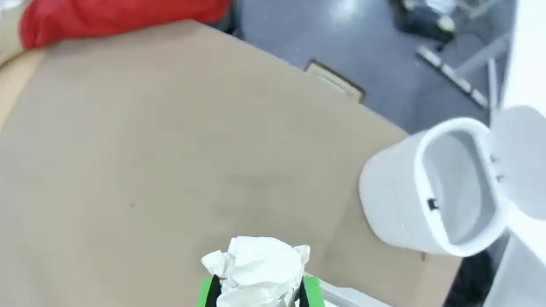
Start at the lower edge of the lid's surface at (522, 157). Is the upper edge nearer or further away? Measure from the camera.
Nearer
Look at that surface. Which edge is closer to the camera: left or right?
Right
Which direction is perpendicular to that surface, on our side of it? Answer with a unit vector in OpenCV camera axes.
[-0.92, 0.40, 0.04]
